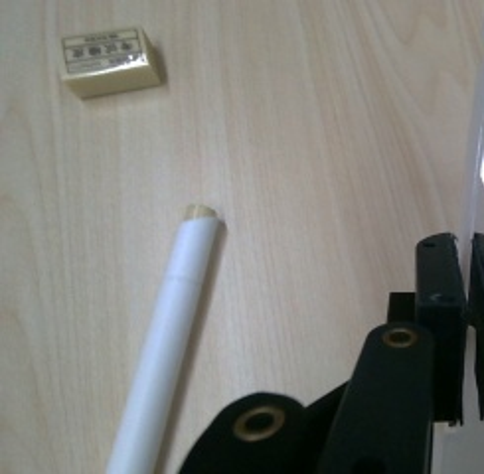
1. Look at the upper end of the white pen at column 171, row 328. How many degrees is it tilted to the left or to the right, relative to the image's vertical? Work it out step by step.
Ends: upper column 208, row 207; lower column 129, row 473
Result: to the right by 17 deg
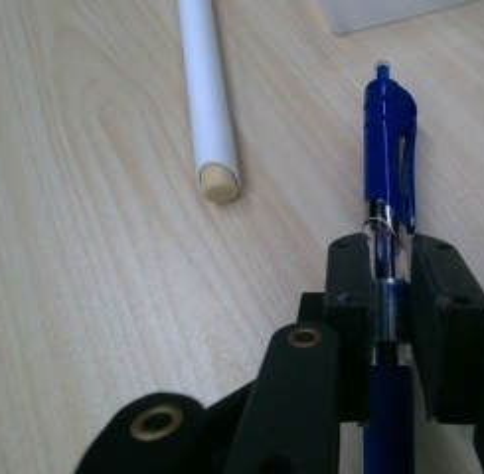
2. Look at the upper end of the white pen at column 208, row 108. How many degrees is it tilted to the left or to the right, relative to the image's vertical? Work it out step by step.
Ends: upper column 194, row 0; lower column 221, row 202
Result: to the left by 8 deg
